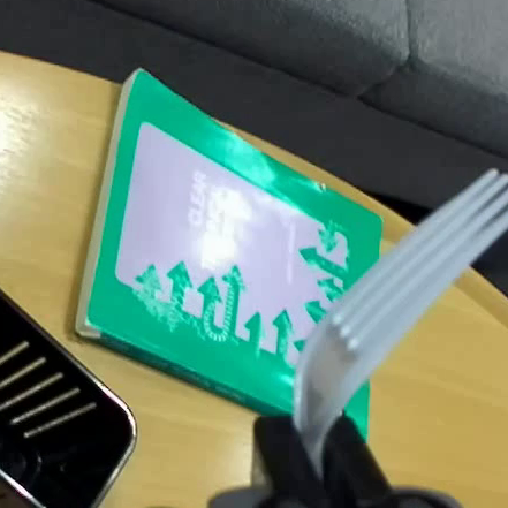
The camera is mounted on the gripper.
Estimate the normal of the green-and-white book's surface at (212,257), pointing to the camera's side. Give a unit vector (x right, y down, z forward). [0.64, -0.39, -0.66]
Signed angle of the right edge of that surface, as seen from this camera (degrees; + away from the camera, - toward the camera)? 41
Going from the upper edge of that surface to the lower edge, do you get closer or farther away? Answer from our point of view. closer
